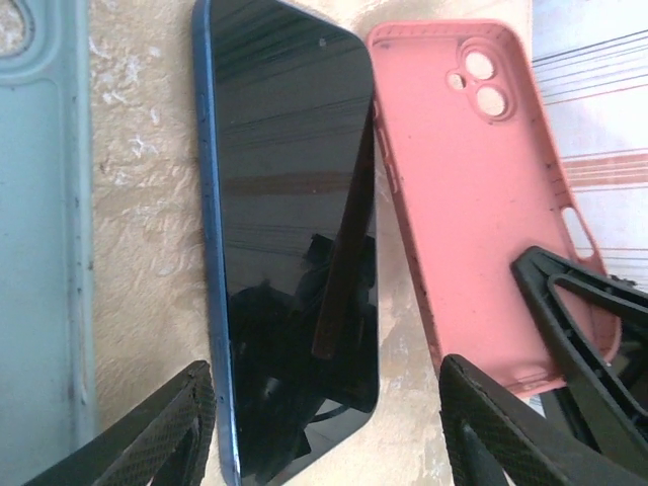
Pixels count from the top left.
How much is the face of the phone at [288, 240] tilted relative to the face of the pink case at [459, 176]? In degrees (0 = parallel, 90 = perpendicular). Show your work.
Normal (right, down, forward): x=0.73, y=0.04, z=-0.68
Other normal: x=0.19, y=-0.24, z=-0.95
Result: 39°.
